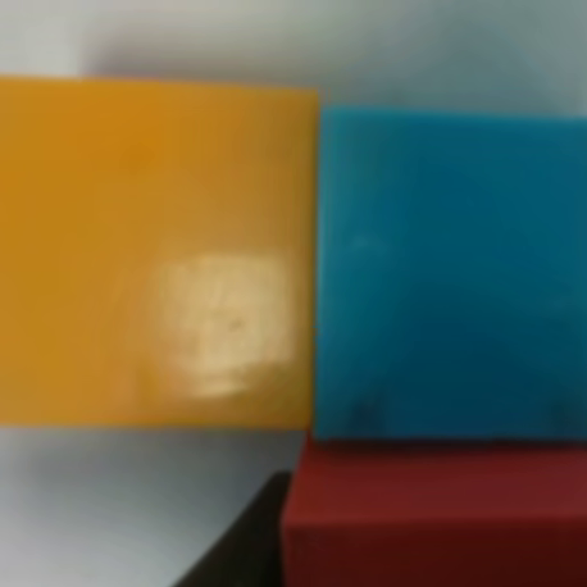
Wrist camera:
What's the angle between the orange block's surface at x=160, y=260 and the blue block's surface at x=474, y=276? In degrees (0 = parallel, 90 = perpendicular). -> 3°
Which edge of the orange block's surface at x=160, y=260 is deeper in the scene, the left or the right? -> Left
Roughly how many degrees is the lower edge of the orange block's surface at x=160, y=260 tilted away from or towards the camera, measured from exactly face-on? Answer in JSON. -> {"direction": "away", "degrees": 6}
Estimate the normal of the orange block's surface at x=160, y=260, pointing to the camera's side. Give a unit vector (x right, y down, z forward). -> [-0.07, 0.13, -0.99]
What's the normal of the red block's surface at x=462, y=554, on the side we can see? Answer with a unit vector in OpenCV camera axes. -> [-0.10, 0.25, -0.96]
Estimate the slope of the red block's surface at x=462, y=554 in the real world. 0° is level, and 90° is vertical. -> 5°
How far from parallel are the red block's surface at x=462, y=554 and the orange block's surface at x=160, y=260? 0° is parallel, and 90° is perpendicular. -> 7°
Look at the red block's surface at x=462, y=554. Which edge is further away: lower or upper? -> Lower
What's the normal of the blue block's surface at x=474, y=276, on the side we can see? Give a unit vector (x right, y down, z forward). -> [-0.08, 0.18, -0.98]
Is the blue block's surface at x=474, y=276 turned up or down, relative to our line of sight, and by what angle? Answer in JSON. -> {"direction": "down", "degrees": 9}
